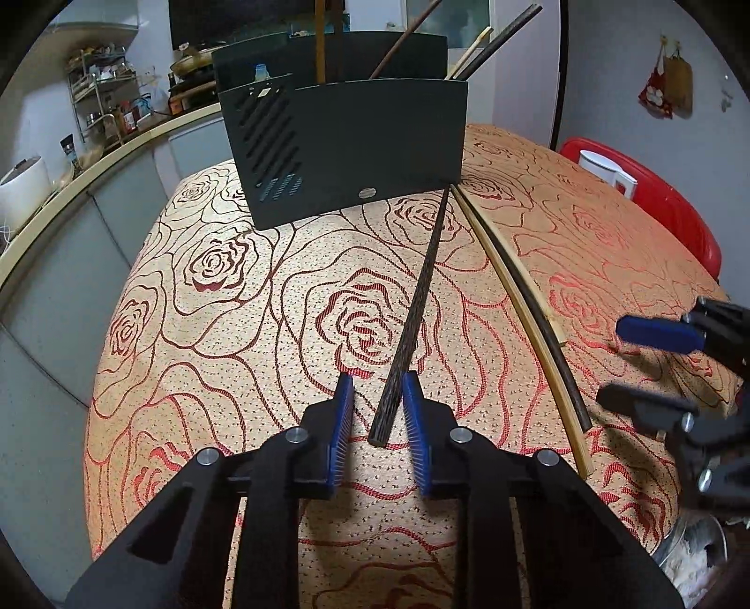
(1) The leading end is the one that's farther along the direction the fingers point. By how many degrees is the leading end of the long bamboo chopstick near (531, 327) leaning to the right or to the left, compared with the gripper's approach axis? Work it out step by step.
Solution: Ends: upper (449, 187); lower (586, 477)
Axis, lower to upper (right, down, forward): (-0.08, -0.73, 0.67)
Fingers: (-0.01, -0.24, 0.97)
Result: 5 deg left
